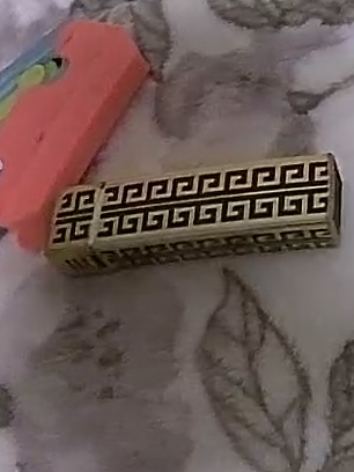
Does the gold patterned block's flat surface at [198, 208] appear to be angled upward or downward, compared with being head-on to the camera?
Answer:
Upward
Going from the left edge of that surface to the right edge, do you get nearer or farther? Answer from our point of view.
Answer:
Nearer
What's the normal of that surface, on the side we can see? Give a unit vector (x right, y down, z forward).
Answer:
x=-0.36, y=-0.43, z=-0.83
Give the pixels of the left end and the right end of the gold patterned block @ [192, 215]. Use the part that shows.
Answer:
[45, 240] and [341, 197]
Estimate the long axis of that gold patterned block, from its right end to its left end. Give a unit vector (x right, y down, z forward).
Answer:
x=-0.93, y=0.12, z=0.35
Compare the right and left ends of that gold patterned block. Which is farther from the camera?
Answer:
The left end
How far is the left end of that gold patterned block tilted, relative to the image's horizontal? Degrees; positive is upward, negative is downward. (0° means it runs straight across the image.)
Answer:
-8
